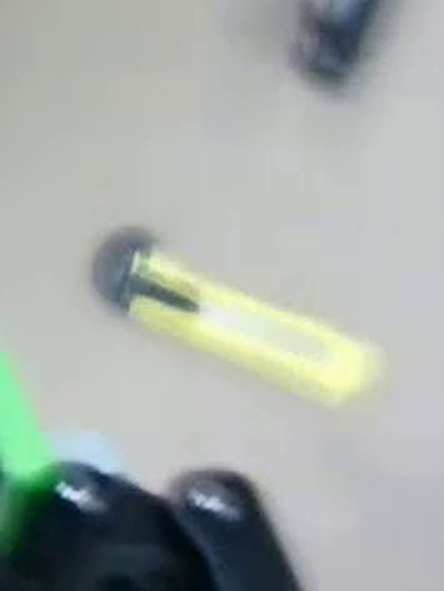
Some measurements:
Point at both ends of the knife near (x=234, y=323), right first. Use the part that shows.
(x=373, y=387) and (x=93, y=259)
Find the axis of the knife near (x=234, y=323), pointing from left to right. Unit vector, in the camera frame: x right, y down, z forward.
[0.91, 0.41, -0.08]
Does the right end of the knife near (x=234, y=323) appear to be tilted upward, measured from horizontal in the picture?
no
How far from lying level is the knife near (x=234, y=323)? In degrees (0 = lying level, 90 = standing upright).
1°
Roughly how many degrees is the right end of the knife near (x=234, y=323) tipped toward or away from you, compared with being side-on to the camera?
toward me by 3°
